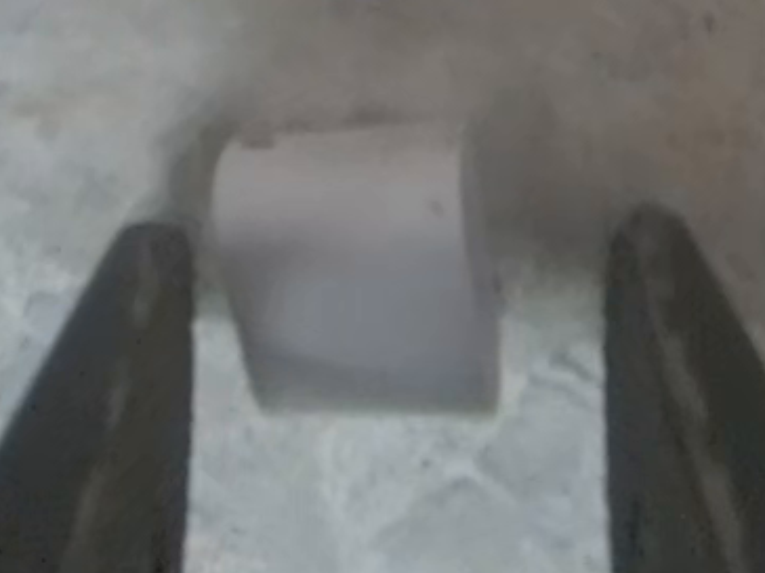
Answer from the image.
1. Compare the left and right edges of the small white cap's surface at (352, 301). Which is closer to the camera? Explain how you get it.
Normal (right, down, forward): [-0.13, 0.70, -0.70]
Result: Right.
